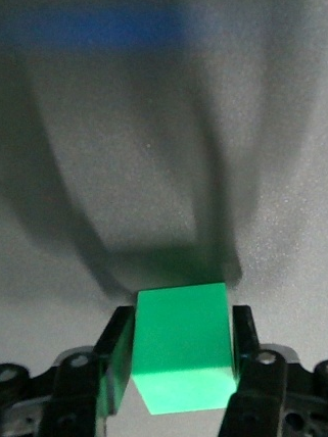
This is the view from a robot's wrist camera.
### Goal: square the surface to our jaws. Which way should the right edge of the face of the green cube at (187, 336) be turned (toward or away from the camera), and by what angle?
turn it 4° away from the camera

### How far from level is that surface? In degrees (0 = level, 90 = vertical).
87°

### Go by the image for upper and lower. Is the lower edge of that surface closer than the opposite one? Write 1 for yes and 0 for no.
1

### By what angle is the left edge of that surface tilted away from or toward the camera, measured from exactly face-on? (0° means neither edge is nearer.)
8° away from the camera

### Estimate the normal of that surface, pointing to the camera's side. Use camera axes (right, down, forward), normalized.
(-0.16, -0.68, -0.72)

